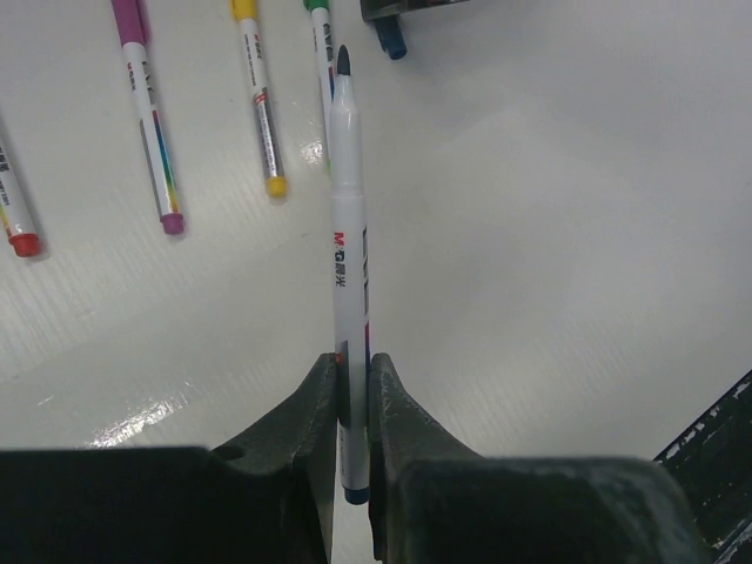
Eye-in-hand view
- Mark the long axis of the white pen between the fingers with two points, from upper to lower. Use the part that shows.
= (x=344, y=46) and (x=357, y=503)
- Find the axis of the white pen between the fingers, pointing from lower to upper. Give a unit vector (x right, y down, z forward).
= [-0.01, -0.96, -0.28]
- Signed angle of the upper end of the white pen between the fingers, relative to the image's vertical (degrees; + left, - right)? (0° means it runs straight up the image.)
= 2
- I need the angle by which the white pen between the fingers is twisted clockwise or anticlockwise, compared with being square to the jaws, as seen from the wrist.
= 1° anticlockwise.
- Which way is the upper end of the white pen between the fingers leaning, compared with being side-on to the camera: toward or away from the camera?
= Toward the camera.
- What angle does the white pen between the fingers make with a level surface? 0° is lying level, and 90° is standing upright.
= 26°.
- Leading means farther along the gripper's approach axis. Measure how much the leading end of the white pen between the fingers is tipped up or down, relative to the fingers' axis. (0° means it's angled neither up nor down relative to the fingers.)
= 59° up.
